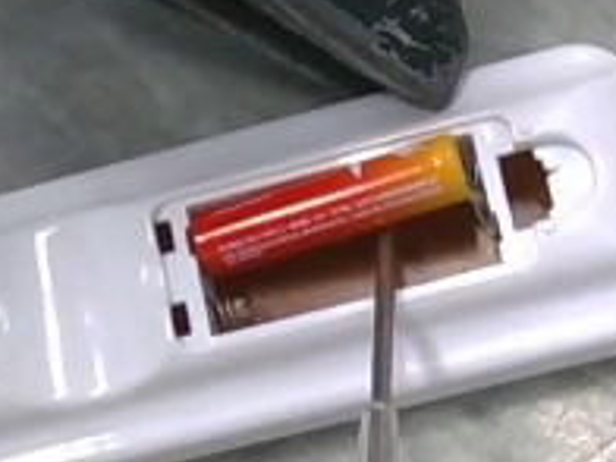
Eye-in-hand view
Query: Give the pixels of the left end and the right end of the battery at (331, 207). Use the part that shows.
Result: (191, 249) and (472, 164)
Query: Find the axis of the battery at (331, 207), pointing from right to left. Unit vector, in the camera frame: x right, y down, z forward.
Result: [-0.95, 0.29, 0.12]
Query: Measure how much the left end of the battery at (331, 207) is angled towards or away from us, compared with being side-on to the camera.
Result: 6° away
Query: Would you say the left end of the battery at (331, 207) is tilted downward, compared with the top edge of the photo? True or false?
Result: True
